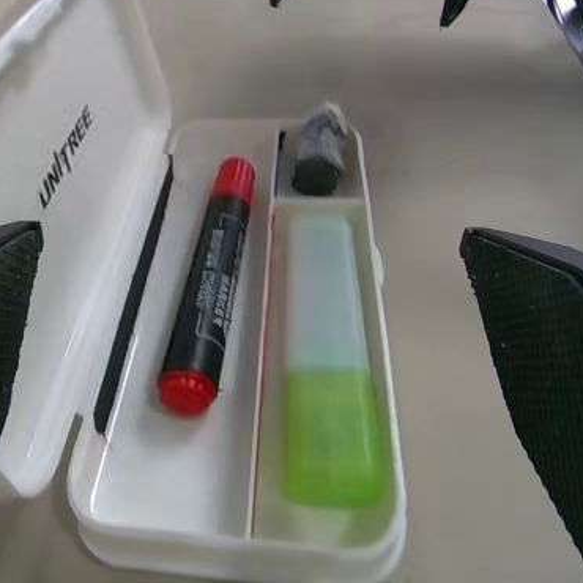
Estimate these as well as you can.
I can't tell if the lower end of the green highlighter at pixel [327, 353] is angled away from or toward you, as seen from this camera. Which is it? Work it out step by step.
Ends: lower [341, 508]; upper [314, 213]
Axis, upper to lower (right, down, forward): (0.02, 0.67, -0.74)
Result: toward me
